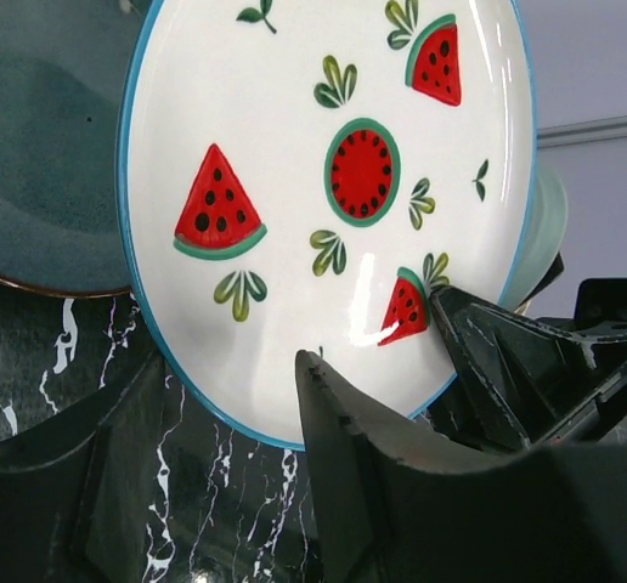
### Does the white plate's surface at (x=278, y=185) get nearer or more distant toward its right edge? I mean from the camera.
more distant

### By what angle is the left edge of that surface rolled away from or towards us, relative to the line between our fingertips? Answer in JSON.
{"direction": "towards", "degrees": 37}

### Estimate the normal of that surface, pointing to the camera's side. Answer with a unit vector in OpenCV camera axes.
(0.72, 0.23, -0.66)

